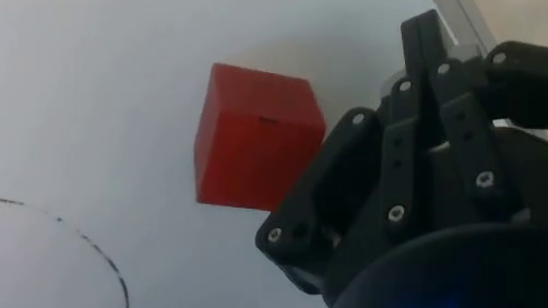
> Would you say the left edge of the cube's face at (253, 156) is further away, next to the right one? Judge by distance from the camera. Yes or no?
no
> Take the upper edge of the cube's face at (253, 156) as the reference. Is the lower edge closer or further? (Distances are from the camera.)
further
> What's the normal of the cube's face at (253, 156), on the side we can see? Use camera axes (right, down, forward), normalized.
x=0.16, y=0.53, z=-0.83
